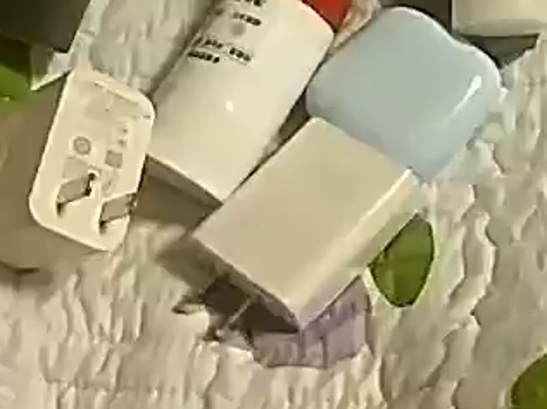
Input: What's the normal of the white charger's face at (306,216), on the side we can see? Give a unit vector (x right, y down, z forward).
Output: [-0.19, -0.48, -0.86]
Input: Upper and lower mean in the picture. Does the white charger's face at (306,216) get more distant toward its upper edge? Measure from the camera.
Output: Yes
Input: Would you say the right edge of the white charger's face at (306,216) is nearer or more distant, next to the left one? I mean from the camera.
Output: Nearer
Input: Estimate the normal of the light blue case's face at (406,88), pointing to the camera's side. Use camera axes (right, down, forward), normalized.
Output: [-0.05, -0.20, -0.98]
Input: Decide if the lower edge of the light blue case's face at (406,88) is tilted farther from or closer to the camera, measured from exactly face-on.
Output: Closer to the camera
